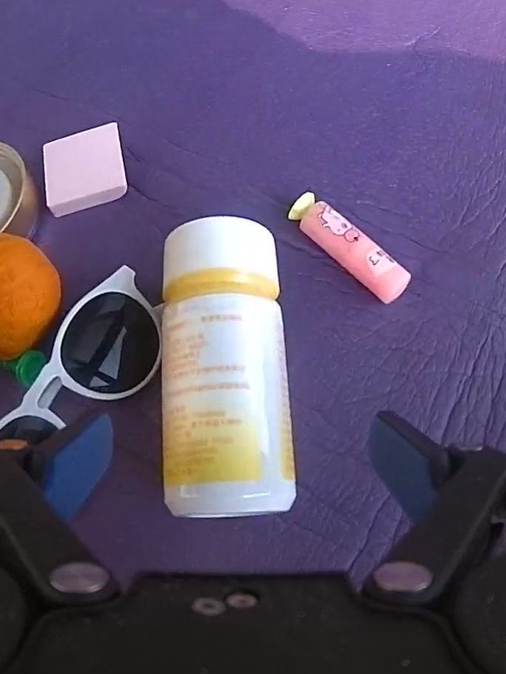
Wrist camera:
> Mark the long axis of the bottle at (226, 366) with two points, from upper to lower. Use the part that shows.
(220, 216) and (233, 516)
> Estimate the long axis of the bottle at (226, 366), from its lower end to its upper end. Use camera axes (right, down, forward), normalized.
(-0.06, -0.93, 0.37)
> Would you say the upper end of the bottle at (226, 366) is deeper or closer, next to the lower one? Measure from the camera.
deeper
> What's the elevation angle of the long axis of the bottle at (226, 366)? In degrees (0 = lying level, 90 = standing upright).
1 degree
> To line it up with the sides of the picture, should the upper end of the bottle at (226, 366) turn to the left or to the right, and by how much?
turn it right by 3 degrees
